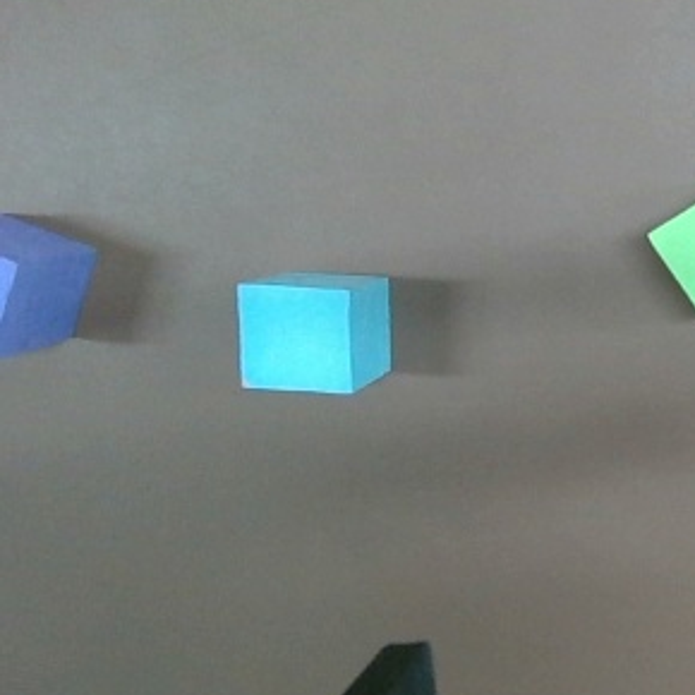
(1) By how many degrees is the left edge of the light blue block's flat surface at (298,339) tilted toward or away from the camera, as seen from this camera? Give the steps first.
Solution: Normal (right, down, forward): (-0.41, 0.17, -0.90)
Result: Away by 27°.
